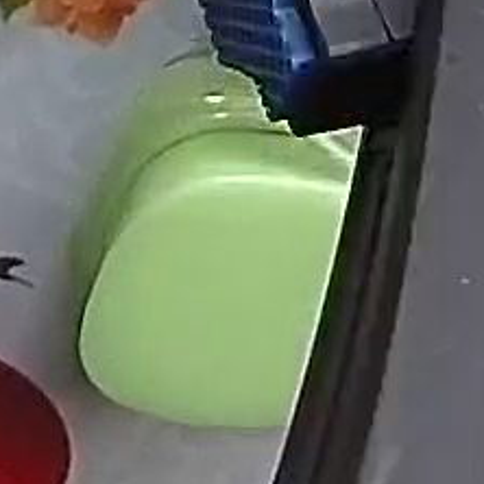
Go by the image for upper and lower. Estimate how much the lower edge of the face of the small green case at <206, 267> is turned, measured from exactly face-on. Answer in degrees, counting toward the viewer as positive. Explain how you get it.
Normal (right, down, forward): x=0.03, y=0.44, z=-0.90
Result: -27
